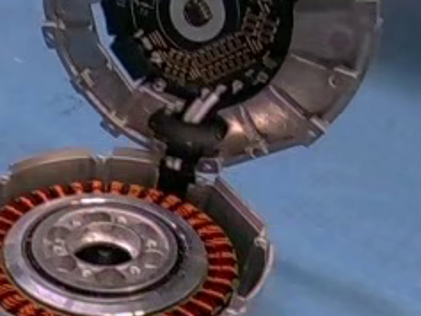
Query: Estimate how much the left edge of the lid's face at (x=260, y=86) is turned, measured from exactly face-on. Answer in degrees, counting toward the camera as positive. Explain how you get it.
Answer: Normal (right, down, forward): x=-0.13, y=0.37, z=-0.92
Result: -5
